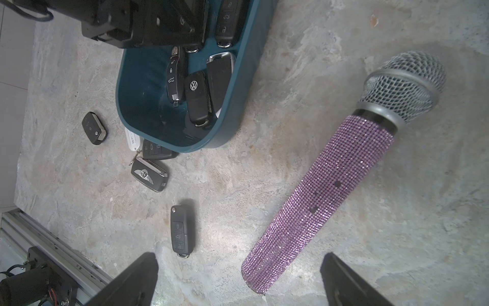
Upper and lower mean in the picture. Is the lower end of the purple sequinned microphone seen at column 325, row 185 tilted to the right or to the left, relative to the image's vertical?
Left
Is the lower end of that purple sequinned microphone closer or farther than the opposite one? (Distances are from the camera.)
Farther
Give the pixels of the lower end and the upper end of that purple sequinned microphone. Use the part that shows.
column 248, row 285 and column 427, row 53
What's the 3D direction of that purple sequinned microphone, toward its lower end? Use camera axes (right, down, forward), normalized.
x=-0.52, y=0.83, z=0.21
